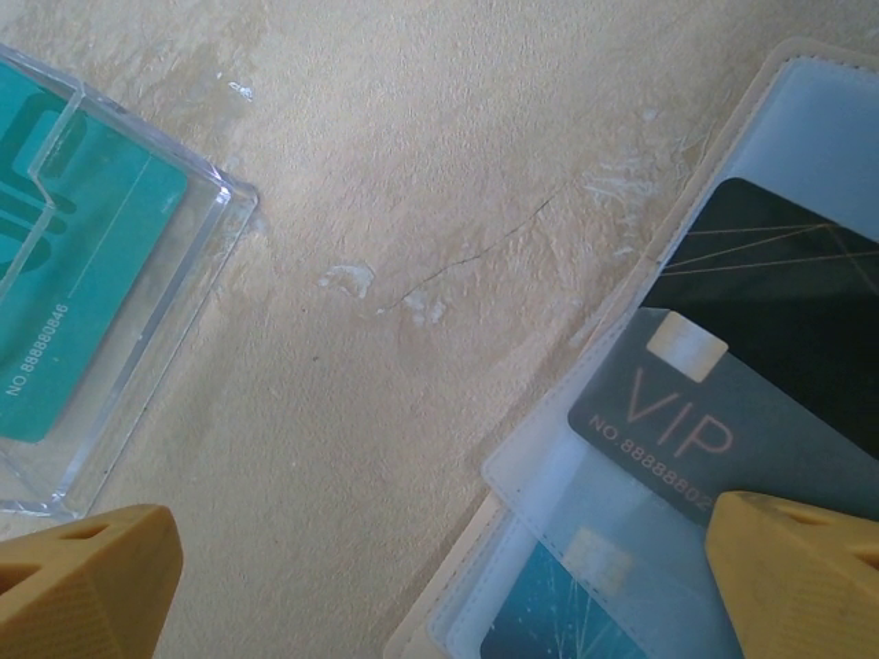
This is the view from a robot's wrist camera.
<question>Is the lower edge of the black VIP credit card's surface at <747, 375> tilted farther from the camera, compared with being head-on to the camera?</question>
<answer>No</answer>
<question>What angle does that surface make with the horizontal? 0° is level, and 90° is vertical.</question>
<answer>2°</answer>
